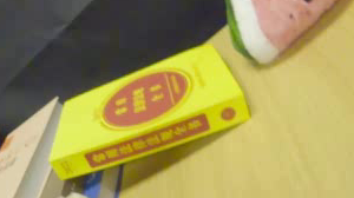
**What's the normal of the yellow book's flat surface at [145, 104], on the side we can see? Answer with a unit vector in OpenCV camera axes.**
x=-0.35, y=-0.77, z=-0.53

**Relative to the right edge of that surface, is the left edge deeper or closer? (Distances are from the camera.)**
deeper

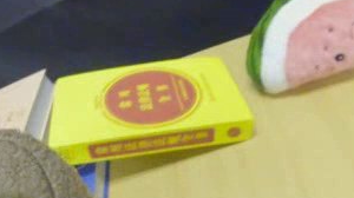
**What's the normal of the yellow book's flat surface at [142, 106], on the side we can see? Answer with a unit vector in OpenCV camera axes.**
x=-0.05, y=-0.77, z=-0.63

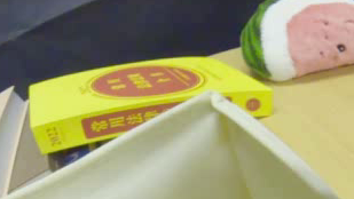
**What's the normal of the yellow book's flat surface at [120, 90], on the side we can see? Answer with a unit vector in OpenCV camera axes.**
x=-0.06, y=-0.91, z=-0.41

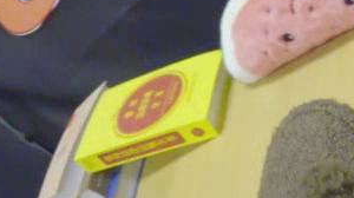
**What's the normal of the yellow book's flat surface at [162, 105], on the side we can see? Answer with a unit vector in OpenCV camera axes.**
x=-0.51, y=-0.67, z=-0.54

